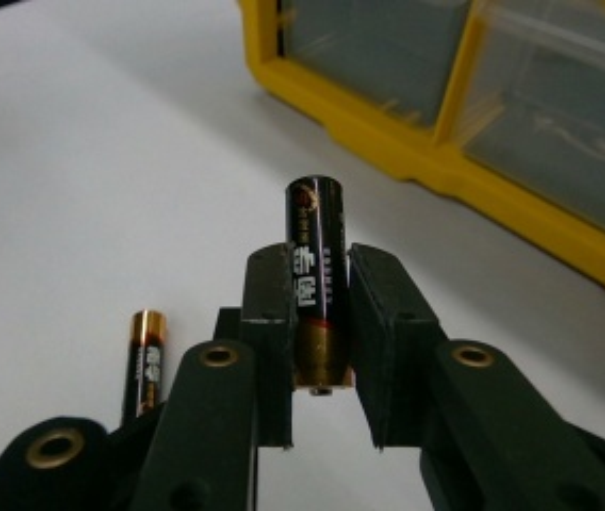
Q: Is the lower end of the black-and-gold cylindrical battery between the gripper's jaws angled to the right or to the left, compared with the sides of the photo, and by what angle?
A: right by 3°
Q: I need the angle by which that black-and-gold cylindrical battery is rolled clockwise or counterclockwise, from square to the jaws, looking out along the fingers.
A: CCW by 2°
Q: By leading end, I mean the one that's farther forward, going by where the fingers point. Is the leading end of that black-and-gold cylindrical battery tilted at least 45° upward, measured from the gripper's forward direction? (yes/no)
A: yes
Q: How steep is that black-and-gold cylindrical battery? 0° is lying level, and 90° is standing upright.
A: 23°
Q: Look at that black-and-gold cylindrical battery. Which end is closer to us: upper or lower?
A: lower
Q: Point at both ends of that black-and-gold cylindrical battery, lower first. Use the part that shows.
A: (325, 392) and (313, 177)
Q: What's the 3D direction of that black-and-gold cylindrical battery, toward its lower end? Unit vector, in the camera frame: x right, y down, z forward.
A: (0.04, 0.96, -0.27)
